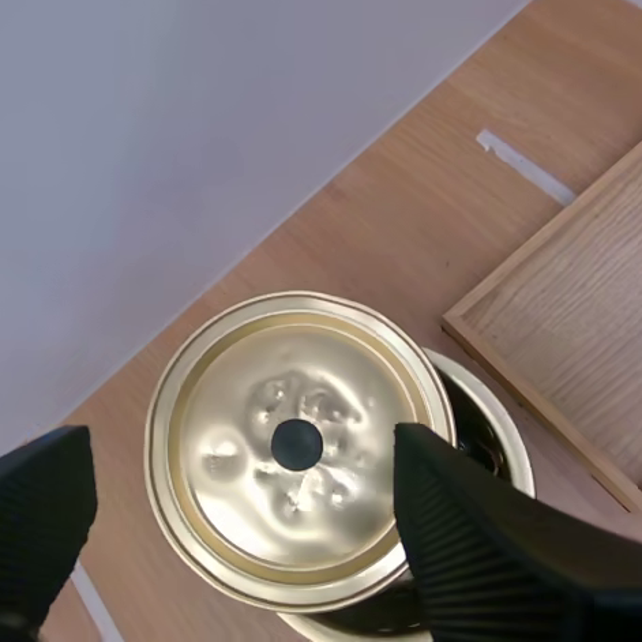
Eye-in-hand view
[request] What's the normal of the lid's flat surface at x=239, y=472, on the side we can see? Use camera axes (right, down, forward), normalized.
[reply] (-0.06, -0.20, -0.98)
